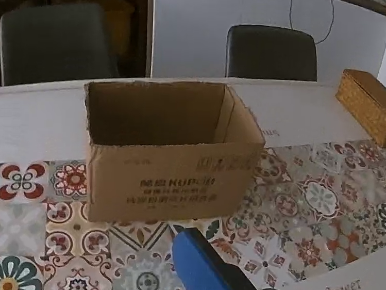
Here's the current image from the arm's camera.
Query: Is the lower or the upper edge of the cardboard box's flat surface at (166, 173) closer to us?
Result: Upper
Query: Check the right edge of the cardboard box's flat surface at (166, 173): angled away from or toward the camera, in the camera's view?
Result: Away
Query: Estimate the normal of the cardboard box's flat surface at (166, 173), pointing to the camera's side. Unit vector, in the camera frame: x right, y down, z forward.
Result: (0.24, 0.66, -0.71)
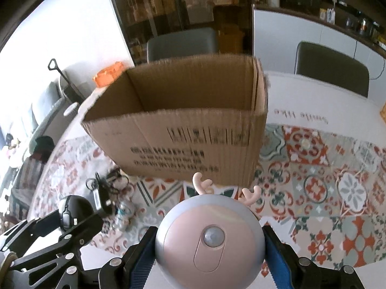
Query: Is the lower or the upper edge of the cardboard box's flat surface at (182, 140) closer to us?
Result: Upper
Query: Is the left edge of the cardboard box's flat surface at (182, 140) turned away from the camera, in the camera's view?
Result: Yes
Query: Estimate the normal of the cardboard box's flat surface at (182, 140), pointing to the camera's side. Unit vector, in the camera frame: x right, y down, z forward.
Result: (-0.21, 0.78, -0.59)
